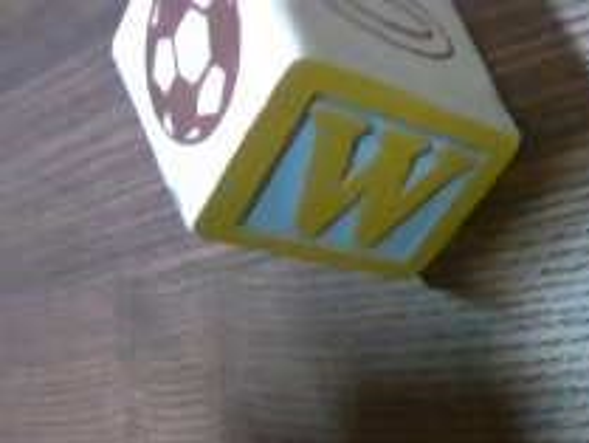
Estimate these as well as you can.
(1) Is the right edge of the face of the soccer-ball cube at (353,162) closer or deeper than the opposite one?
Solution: Deeper.
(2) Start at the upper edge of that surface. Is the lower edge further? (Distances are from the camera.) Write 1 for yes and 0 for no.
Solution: 1
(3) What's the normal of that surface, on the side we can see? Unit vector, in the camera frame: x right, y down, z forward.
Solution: [0.23, 0.71, -0.67]
